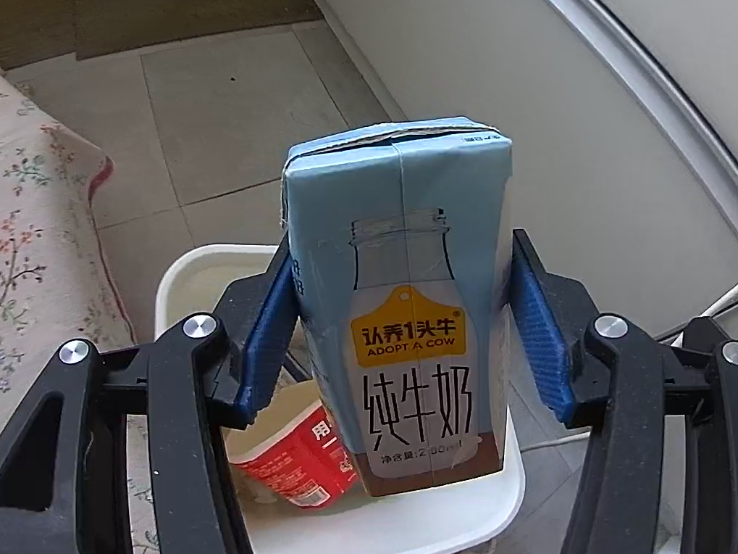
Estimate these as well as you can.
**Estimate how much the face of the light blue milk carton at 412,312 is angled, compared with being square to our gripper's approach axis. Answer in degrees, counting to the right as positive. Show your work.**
Normal (right, down, forward): (0.05, 0.48, -0.87)
Fingers: (0.07, -0.56, 0.83)
Result: 7

